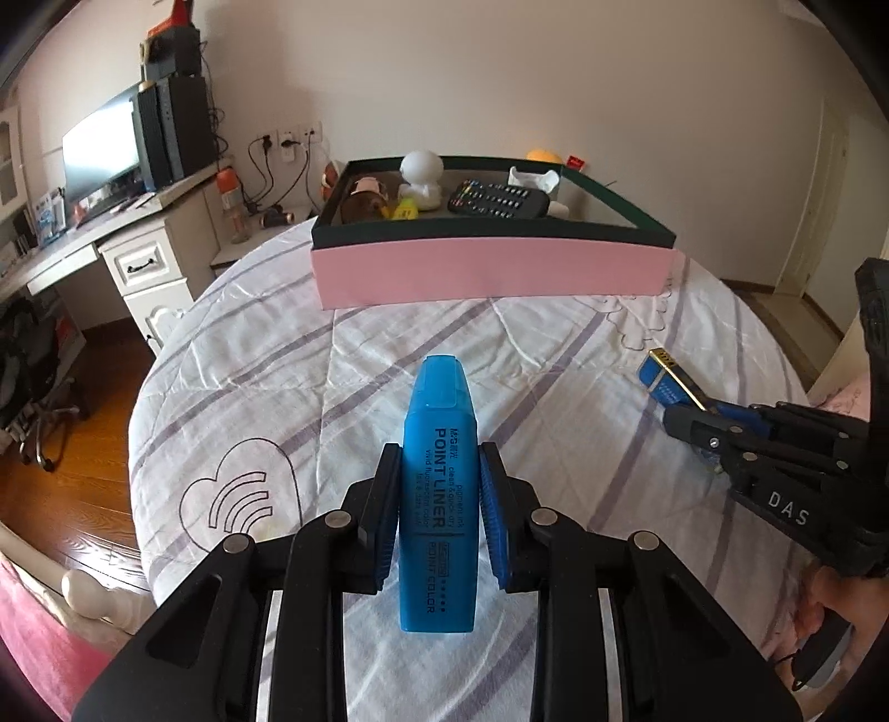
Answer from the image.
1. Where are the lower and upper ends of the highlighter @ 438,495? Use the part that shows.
438,632 and 438,355
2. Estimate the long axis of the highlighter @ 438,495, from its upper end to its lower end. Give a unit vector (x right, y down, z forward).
x=0.01, y=0.82, z=-0.57
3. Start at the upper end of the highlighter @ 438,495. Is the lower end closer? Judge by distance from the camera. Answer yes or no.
Yes
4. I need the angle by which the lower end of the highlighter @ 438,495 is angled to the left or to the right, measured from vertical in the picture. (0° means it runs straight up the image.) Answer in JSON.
{"direction": "none", "degrees": 0}
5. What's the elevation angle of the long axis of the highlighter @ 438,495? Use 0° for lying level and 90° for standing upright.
11°
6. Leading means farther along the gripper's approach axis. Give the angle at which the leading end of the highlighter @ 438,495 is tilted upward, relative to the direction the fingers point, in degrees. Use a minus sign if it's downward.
40
